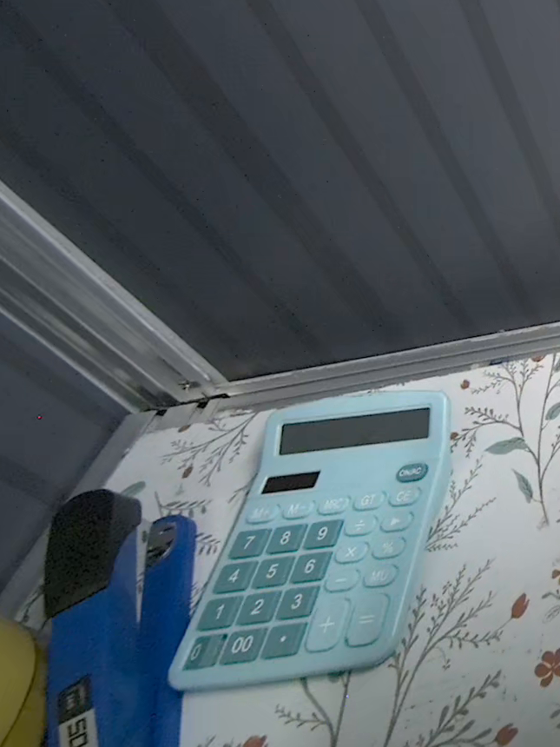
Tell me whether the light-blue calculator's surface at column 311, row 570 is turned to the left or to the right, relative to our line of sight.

Left

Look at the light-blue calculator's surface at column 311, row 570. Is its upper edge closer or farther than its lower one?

Farther

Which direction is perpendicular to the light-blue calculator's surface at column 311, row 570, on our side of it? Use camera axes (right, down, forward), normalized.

(-0.55, -0.52, -0.66)

